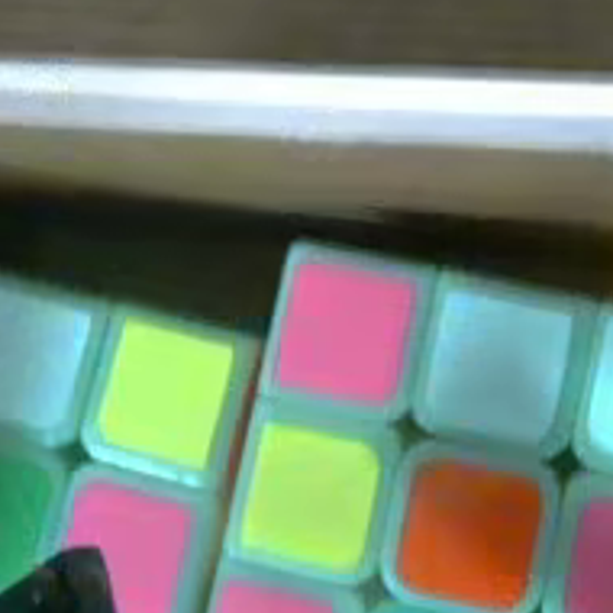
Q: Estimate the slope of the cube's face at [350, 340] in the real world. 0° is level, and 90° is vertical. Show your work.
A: Normal (right, down, forward): x=-0.28, y=-0.04, z=-0.96
Up: x=-0.30, y=-0.07, z=-0.95
Result: 2°
